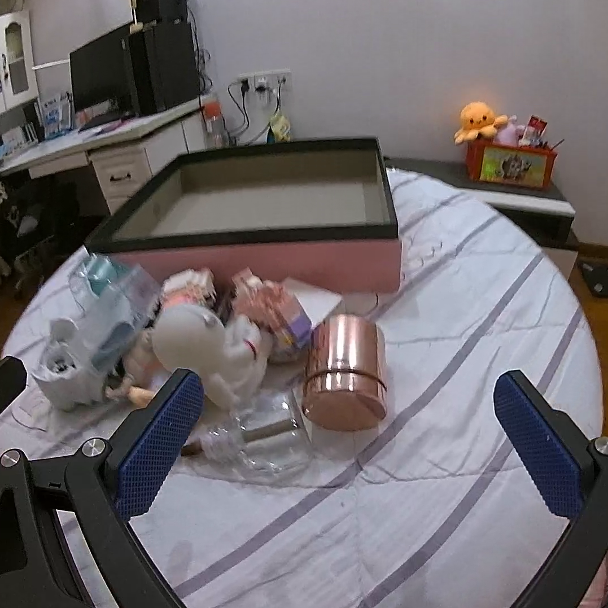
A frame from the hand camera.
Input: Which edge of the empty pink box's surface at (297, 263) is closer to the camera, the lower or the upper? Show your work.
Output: Normal (right, down, forward): [-0.11, 0.65, -0.75]
Result: Upper.
